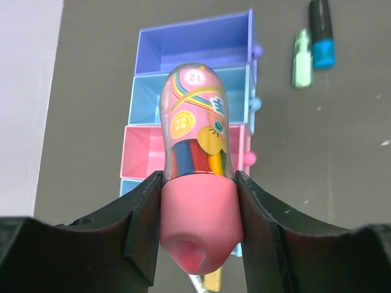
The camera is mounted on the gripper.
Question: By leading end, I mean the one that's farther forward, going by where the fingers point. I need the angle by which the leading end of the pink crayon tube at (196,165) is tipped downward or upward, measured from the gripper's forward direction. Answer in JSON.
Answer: {"direction": "up", "degrees": 8}

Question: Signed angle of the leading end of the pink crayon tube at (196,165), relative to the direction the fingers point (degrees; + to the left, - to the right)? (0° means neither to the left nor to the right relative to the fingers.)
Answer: 4

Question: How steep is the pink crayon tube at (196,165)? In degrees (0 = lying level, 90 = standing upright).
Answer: 21°

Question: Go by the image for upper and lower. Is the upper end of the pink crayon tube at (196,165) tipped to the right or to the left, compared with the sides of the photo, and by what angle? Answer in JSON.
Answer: {"direction": "left", "degrees": 4}

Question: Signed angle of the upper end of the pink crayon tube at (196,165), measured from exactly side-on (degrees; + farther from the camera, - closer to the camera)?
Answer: 34

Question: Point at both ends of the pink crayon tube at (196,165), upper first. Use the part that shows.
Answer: (189,63) and (203,274)

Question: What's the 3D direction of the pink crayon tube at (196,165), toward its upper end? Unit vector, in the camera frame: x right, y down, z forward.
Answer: x=-0.06, y=-0.84, z=0.53

